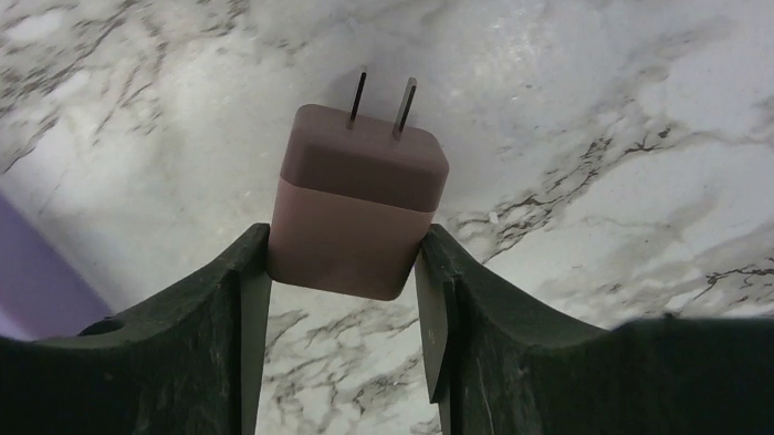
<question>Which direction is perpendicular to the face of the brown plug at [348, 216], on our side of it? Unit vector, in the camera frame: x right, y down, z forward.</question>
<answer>[0.09, 0.50, -0.86]</answer>
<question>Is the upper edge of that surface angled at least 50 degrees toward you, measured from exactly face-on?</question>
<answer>No.</answer>
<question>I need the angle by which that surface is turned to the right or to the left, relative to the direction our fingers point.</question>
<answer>To the right by 3 degrees.</answer>
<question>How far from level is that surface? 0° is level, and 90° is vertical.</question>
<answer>3 degrees.</answer>
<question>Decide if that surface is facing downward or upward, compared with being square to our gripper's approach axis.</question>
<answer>Upward.</answer>
